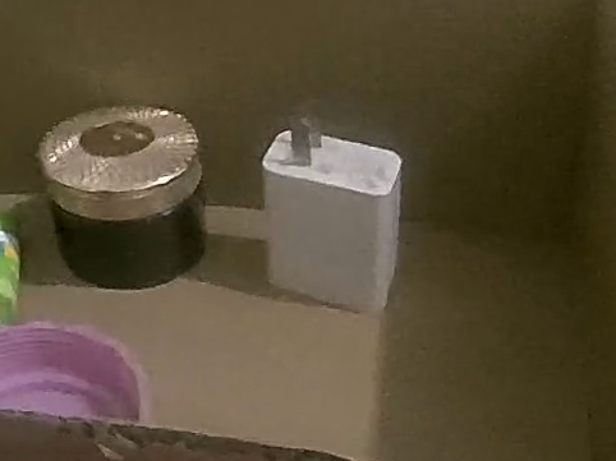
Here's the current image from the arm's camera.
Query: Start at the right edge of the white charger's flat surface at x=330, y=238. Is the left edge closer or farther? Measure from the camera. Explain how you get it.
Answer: Normal (right, down, forward): [-0.27, 0.56, -0.78]
Result: farther
